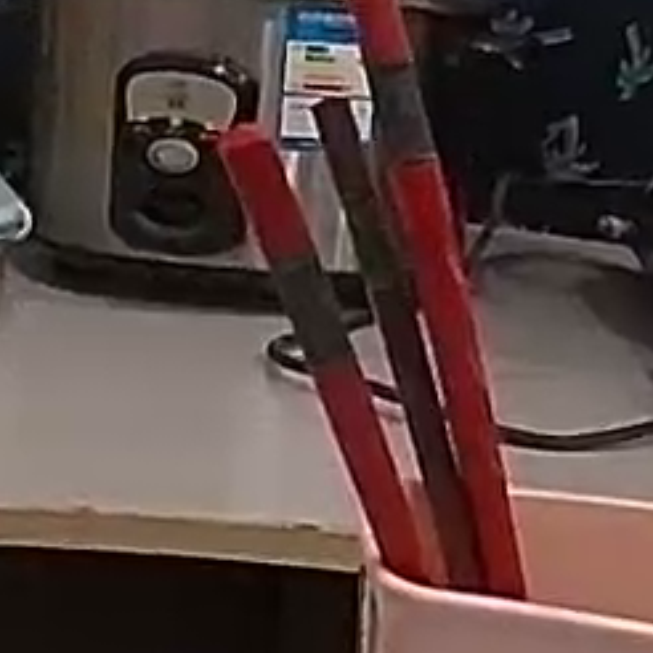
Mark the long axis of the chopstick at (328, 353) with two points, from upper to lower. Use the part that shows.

(236, 124) and (413, 587)

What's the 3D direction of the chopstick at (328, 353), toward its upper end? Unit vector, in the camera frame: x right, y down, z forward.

x=-0.29, y=-0.83, z=-0.47

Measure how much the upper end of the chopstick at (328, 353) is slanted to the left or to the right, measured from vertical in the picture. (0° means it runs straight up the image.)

21 degrees left.

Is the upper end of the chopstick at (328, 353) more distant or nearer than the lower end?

Nearer.

